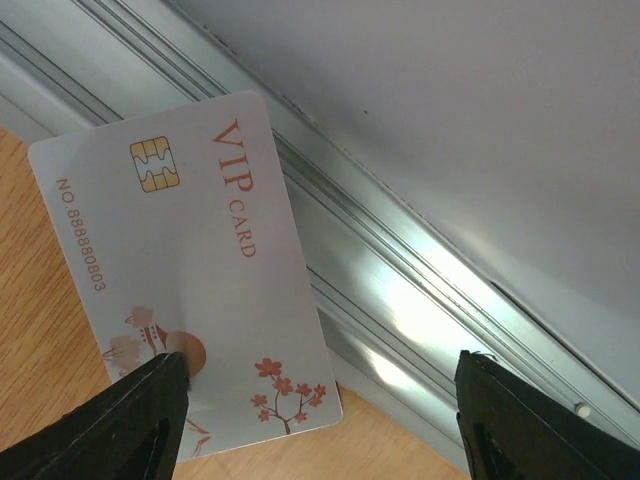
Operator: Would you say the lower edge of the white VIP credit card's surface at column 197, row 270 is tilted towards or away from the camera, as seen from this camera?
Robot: Away.
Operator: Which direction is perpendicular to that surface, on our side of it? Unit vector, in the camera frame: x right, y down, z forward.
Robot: x=0.07, y=0.19, z=-0.98
